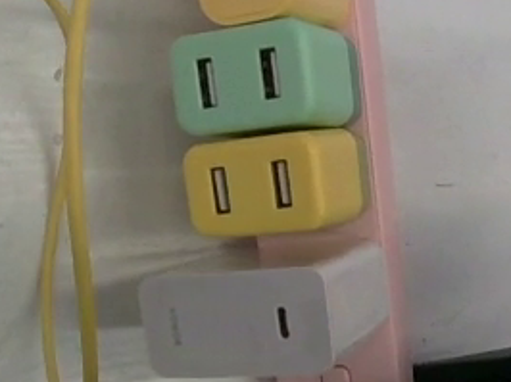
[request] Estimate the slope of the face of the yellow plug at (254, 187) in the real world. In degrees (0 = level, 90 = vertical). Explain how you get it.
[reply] Normal (right, down, forward): [-0.40, 0.10, -0.91]
Up: [0.49, -0.05, -0.87]
Result: 54°
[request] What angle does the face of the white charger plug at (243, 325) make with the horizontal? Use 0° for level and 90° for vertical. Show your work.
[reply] Normal (right, down, forward): [-0.39, 0.03, -0.92]
Up: [0.49, -0.05, -0.87]
Result: 53°
